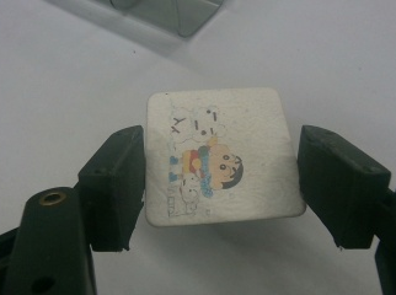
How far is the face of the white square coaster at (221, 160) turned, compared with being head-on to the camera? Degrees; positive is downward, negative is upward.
-19
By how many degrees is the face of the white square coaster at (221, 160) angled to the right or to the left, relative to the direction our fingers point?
0°
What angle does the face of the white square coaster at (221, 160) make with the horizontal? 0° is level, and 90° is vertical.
9°
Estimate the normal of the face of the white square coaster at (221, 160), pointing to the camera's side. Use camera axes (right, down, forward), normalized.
x=0.00, y=-0.37, z=-0.93
